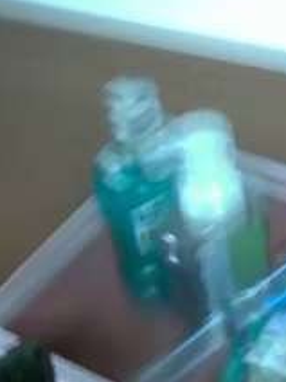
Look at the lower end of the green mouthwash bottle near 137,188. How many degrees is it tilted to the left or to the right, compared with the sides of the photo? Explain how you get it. Ends: lower 142,300; upper 132,78
Result: To the right by 3 deg.
